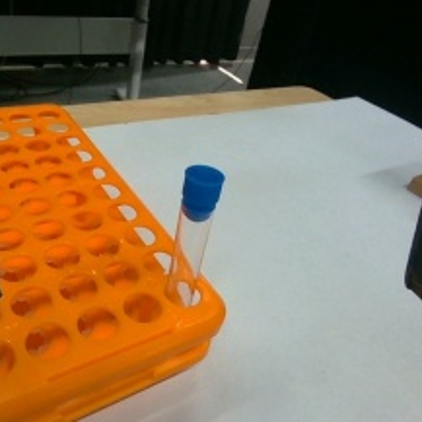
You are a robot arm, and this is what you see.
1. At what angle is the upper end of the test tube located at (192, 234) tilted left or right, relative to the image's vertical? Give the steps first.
Ends: upper (205, 165); lower (178, 304)
Result: 11 degrees right
